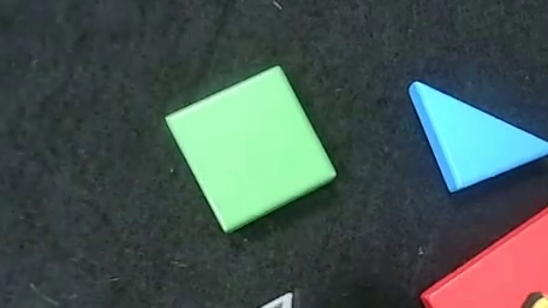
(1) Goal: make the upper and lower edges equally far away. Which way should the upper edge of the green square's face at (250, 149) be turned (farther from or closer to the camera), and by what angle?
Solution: Turn it closer to the camera by 14°.
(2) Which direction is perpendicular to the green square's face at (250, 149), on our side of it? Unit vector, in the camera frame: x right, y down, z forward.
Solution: x=0.04, y=-0.23, z=-0.97
